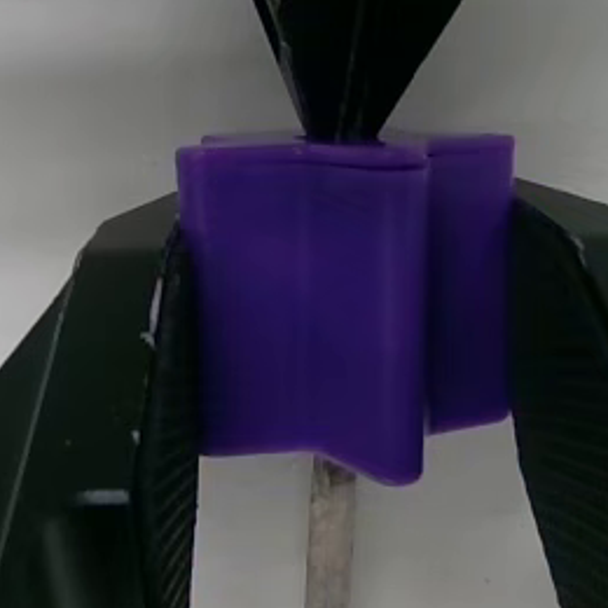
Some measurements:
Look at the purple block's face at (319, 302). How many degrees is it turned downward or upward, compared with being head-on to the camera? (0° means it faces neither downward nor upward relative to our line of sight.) Downward by 16°.
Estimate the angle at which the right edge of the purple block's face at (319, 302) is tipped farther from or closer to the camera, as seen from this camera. Closer to the camera by 7°.
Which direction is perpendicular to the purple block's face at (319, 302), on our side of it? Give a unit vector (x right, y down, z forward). (-0.14, 0.27, -0.95)
